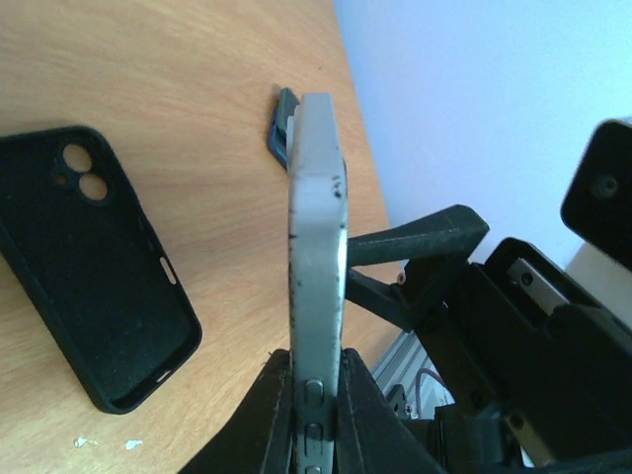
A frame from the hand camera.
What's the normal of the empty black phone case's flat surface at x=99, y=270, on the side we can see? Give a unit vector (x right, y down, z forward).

(0.85, -0.21, -0.47)

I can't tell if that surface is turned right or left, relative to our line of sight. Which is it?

Right.

